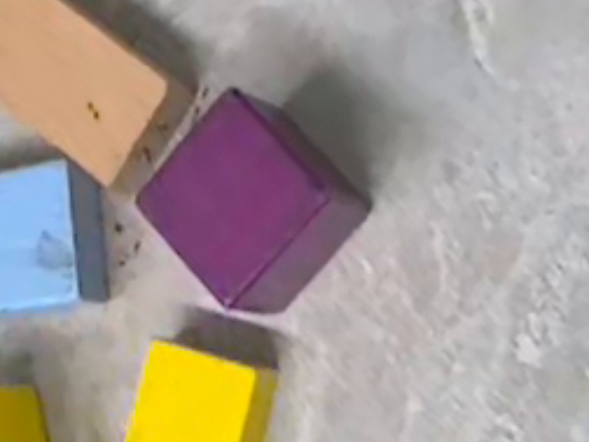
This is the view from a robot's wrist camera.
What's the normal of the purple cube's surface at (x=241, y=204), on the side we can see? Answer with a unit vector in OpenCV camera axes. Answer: (-0.25, -0.03, -0.97)
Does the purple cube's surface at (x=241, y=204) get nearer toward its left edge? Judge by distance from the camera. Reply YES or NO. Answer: NO
